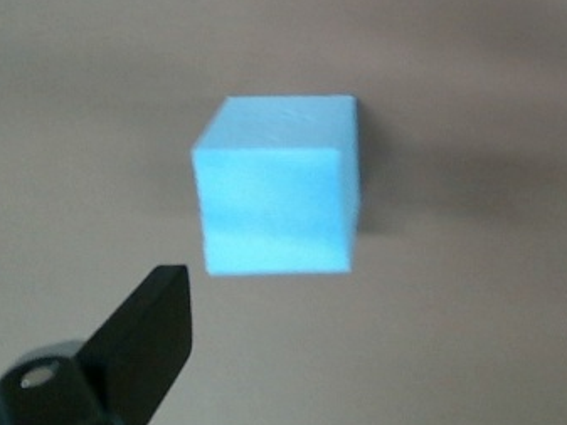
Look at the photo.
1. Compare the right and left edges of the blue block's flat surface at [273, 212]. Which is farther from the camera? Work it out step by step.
Normal (right, down, forward): (-0.13, 0.50, -0.86)
Result: left
